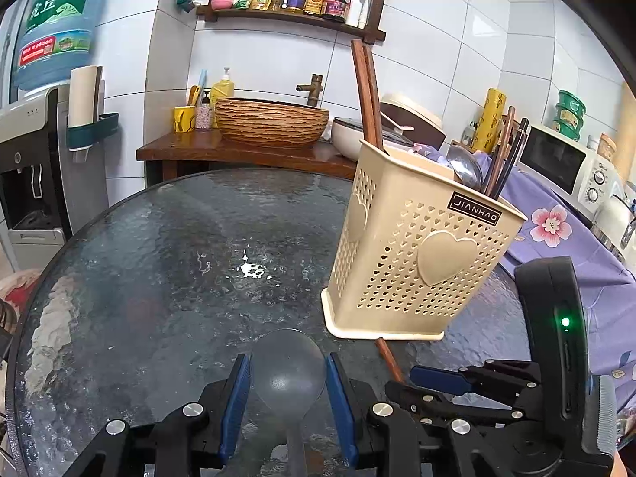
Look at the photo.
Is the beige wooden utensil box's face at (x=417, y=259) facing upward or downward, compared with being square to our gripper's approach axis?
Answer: Downward.
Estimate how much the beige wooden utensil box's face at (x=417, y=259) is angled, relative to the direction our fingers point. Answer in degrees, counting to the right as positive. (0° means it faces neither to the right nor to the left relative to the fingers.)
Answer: 1
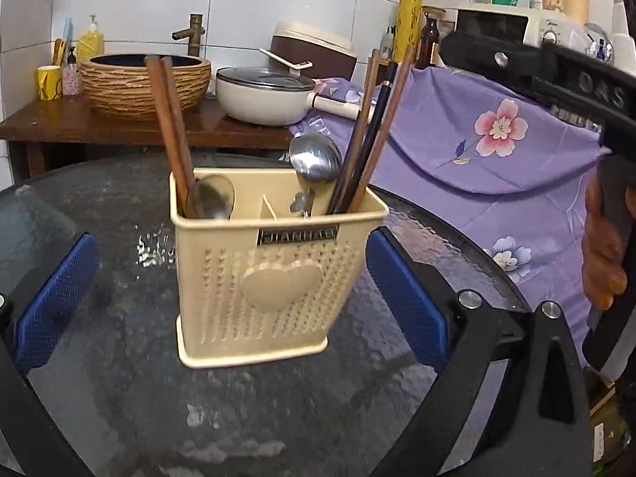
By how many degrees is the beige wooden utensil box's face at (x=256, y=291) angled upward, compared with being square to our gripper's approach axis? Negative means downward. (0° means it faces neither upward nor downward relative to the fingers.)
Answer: -7
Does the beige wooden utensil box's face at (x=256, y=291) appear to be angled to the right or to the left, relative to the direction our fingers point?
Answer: To the right.
